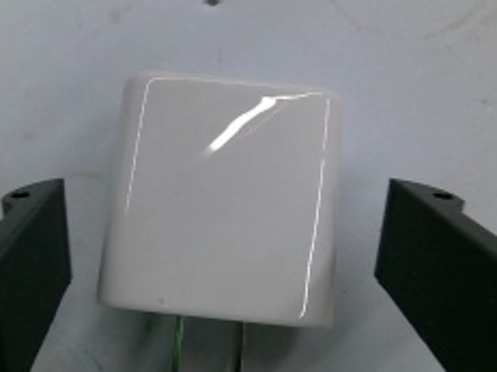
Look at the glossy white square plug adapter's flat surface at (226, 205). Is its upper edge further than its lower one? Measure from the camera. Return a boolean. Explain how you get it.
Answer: Normal (right, down, forward): [0.12, -0.19, -0.97]
Result: true
